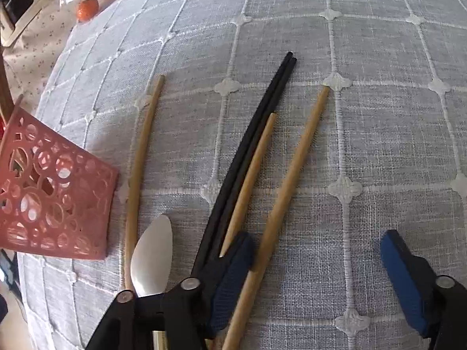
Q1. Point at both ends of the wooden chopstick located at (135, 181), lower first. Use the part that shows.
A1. (130, 290) and (163, 75)

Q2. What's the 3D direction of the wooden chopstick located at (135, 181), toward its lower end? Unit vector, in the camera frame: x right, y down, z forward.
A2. [-0.08, 0.96, -0.28]

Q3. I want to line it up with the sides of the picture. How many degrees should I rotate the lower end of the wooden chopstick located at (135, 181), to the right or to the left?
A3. turn it 9 degrees right

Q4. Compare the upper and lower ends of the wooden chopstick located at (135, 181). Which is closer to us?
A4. lower

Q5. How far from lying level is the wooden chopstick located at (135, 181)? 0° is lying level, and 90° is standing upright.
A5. 2 degrees

